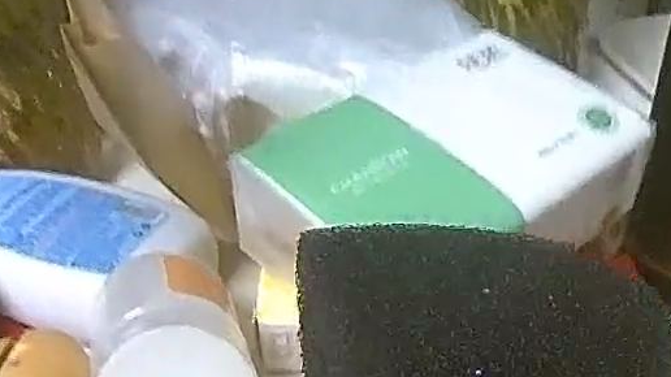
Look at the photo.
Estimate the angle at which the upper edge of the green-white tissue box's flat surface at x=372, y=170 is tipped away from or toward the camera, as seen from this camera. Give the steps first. Normal (right, down, forward): [0.00, -0.73, -0.68]
Result: away from the camera by 48 degrees
